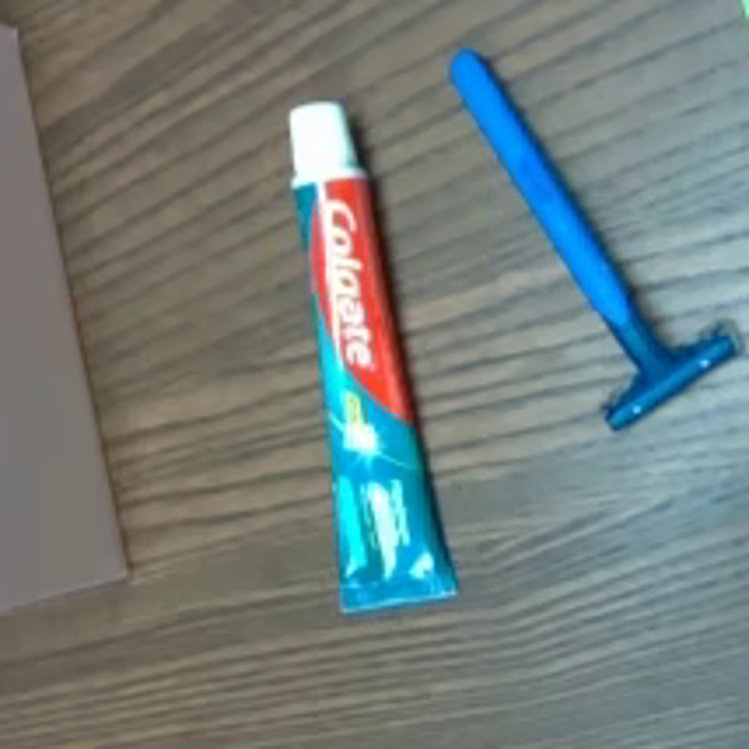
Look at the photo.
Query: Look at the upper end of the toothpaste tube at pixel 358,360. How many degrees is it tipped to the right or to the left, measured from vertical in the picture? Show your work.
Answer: Ends: upper 315,104; lower 400,604
Result: Left by 10°.
